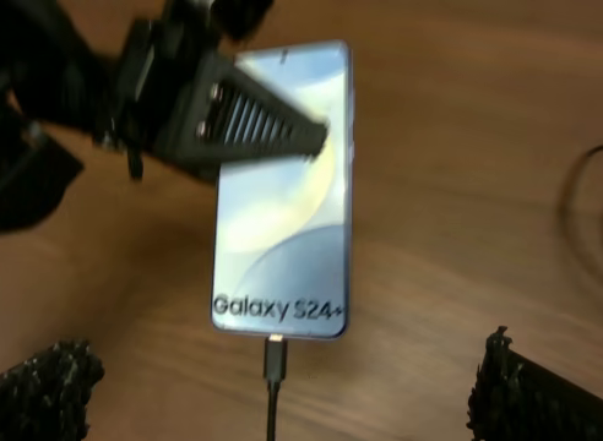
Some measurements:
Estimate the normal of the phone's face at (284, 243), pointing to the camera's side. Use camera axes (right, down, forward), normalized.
[-0.31, -0.16, -0.94]
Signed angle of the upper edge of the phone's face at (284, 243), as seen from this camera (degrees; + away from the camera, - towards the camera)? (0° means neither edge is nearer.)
7
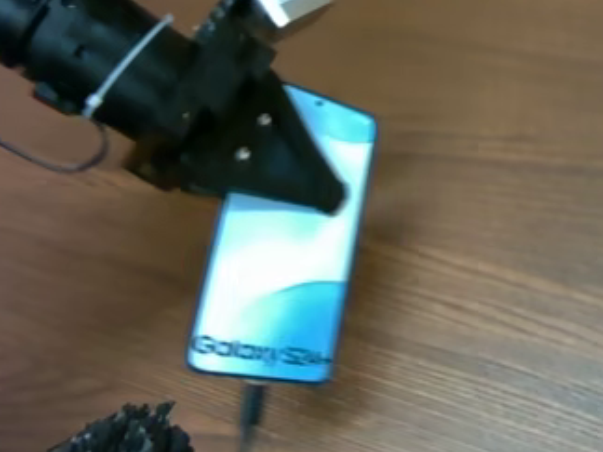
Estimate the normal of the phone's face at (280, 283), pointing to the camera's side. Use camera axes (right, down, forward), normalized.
[0.22, -0.15, -0.96]
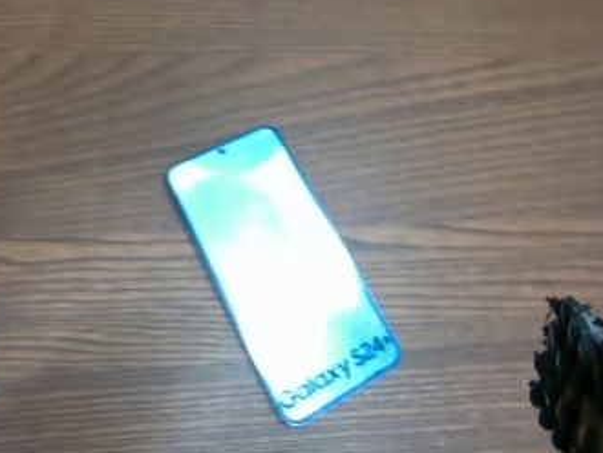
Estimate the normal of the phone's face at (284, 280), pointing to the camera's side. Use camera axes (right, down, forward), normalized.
[0.17, -0.24, -0.95]
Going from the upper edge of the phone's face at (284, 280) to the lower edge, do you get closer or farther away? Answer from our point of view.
closer
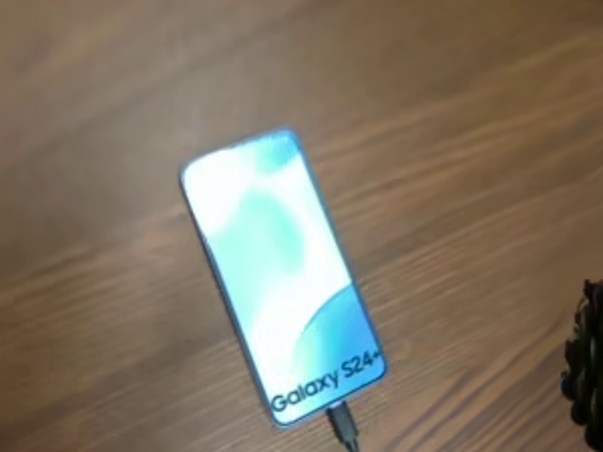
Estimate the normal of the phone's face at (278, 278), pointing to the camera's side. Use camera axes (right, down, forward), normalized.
[0.25, -0.01, -0.97]
